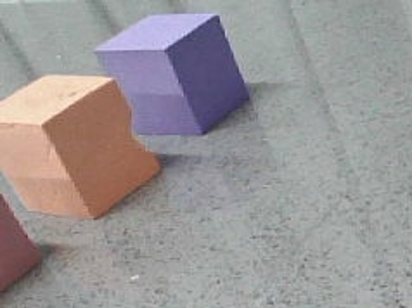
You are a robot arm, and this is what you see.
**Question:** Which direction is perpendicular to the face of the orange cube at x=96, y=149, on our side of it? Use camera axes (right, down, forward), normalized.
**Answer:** x=0.67, y=0.00, z=-0.74

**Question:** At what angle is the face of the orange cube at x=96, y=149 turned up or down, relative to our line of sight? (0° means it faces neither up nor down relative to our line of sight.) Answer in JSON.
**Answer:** {"direction": "up", "degrees": 1}

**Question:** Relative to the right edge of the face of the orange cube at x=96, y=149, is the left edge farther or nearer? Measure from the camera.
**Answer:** nearer

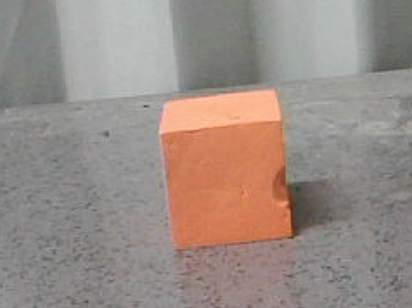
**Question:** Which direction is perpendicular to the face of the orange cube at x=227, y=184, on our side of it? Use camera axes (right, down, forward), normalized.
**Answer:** x=-0.09, y=0.22, z=-0.97

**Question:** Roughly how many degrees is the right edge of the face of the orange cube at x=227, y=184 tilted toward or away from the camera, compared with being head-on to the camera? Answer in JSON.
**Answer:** {"direction": "toward", "degrees": 4}

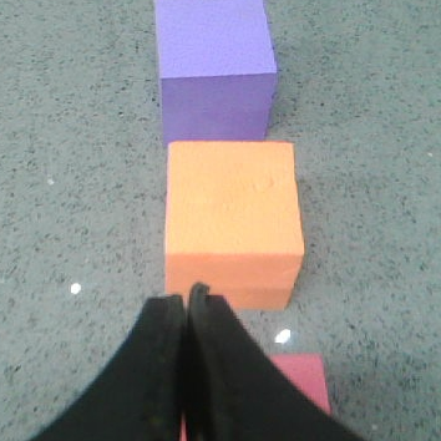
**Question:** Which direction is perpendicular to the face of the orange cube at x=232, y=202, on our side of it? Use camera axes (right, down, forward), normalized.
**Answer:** x=0.06, y=-0.49, z=-0.87

